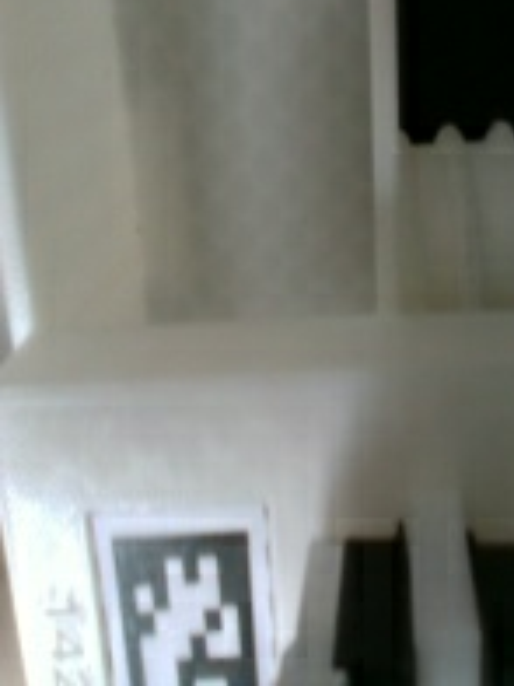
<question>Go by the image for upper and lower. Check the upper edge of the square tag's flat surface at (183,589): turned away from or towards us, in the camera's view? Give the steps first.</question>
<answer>Normal (right, down, forward): [-0.19, 0.37, -0.91]
Result: towards</answer>
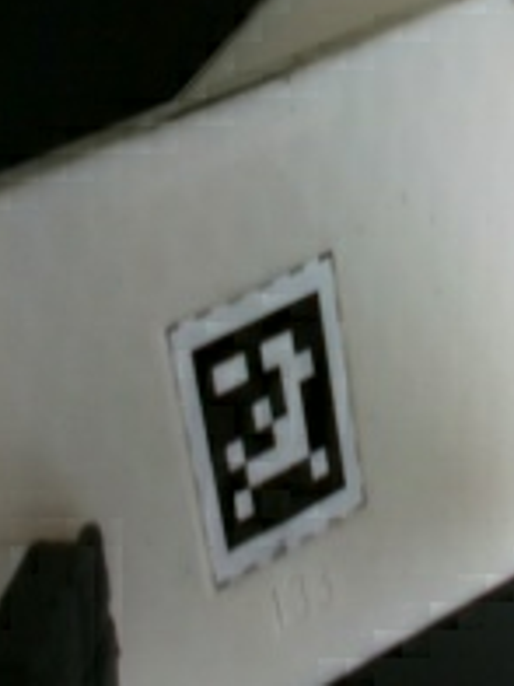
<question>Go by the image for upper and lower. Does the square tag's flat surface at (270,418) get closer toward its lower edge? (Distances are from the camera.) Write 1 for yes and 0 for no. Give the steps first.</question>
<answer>Normal (right, down, forward): [0.02, 0.26, -0.97]
Result: 0</answer>
